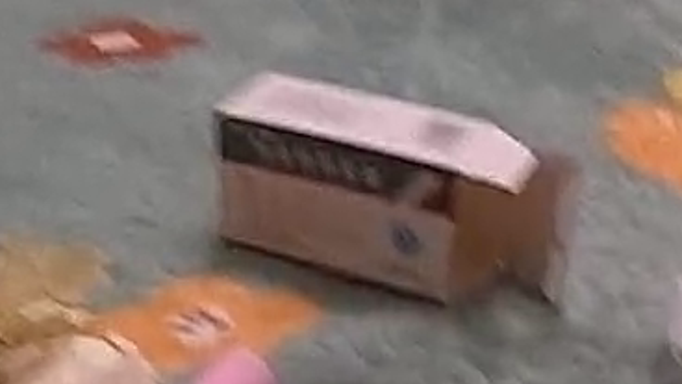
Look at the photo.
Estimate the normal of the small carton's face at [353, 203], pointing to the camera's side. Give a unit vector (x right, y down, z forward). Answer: [-0.42, 0.42, -0.81]
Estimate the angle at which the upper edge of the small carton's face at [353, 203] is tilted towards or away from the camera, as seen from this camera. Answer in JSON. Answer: {"direction": "towards", "degrees": 28}
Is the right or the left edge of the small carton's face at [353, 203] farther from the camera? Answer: the left edge
